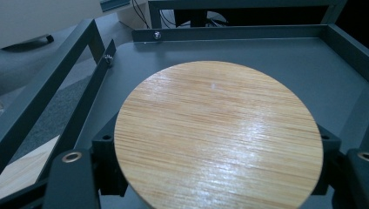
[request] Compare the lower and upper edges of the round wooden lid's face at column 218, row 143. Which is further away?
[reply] The upper edge
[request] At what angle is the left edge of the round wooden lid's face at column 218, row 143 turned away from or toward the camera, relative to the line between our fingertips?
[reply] 2 degrees away from the camera
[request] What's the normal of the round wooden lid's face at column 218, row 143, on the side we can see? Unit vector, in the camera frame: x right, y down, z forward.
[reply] (-0.04, -0.62, -0.78)
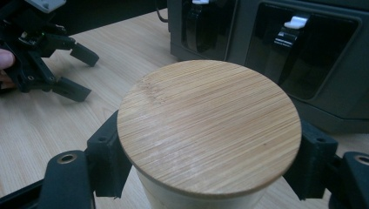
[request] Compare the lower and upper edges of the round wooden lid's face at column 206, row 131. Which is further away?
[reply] The upper edge
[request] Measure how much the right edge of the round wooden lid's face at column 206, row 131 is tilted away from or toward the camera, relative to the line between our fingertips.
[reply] 0 degrees
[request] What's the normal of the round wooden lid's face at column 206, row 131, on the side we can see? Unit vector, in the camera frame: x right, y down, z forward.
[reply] (0.00, -0.72, -0.70)
